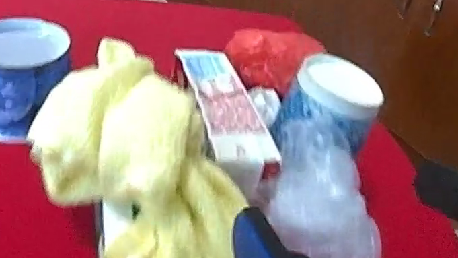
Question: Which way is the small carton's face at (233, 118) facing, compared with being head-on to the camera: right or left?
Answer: right

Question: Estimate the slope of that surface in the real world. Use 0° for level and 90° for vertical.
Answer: 4°

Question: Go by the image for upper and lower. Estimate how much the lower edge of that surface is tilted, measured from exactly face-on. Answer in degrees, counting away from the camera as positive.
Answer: -56

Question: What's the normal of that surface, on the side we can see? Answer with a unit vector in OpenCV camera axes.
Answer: (0.22, -0.79, -0.57)

